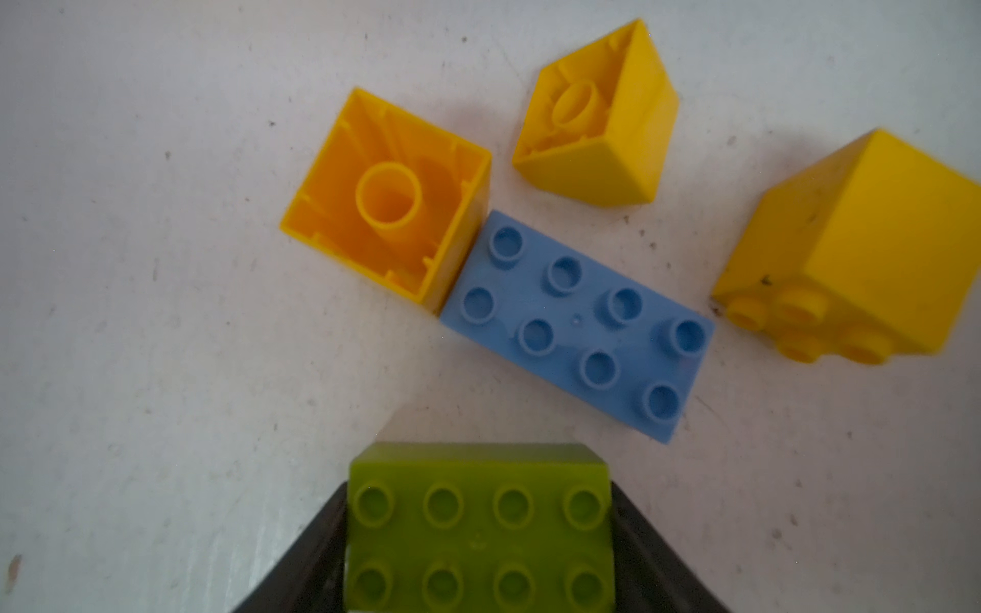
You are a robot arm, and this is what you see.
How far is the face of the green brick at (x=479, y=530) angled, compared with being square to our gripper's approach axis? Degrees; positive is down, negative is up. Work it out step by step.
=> Normal (right, down, forward): (0.06, -0.15, -0.99)
Fingers: (-0.06, -0.45, 0.89)
Result: -36
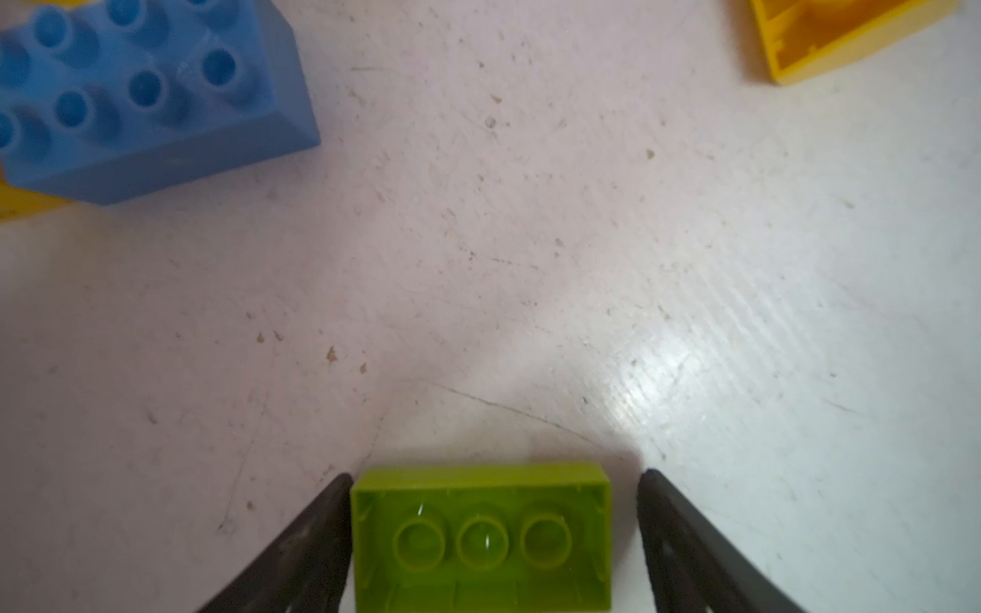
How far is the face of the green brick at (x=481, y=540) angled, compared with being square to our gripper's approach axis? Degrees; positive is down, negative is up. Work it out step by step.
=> Normal (right, down, forward): (0.02, 0.08, -1.00)
Fingers: (0.00, -0.46, 0.89)
Result: -23
